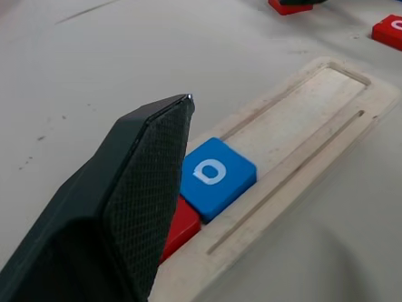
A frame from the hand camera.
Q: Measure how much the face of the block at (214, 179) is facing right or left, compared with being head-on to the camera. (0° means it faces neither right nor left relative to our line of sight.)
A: 7° left.
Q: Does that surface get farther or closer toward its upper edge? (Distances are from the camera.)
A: Farther.
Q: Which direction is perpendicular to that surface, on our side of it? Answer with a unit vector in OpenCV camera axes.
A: x=-0.13, y=-0.64, z=-0.75
